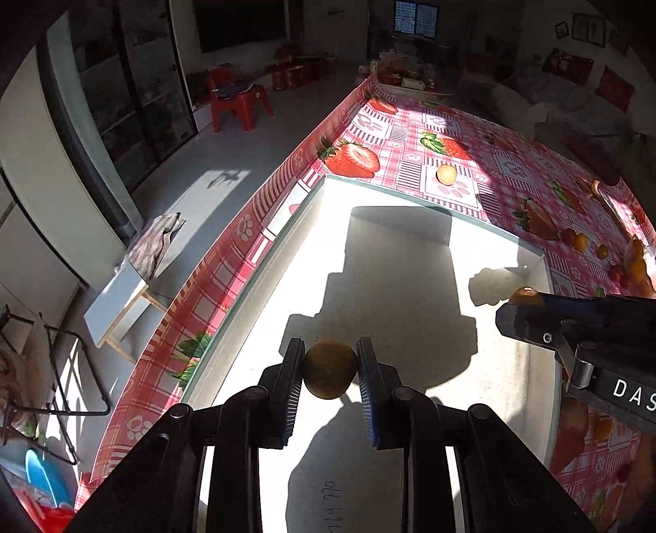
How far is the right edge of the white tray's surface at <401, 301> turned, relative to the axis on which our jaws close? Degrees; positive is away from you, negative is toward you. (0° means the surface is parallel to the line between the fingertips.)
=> 0
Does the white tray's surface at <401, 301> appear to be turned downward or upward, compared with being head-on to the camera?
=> Up
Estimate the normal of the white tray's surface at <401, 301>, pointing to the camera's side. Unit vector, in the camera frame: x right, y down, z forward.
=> x=0.00, y=-0.58, z=-0.81
